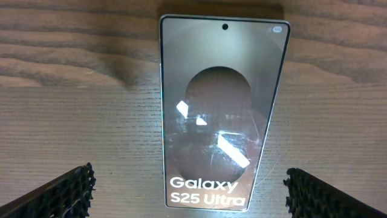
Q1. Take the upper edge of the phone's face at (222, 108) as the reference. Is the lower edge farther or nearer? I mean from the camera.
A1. farther

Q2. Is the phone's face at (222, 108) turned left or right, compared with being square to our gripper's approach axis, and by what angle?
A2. 1° left

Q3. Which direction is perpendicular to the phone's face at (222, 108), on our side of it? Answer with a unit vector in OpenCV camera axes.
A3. x=-0.03, y=0.43, z=-0.90

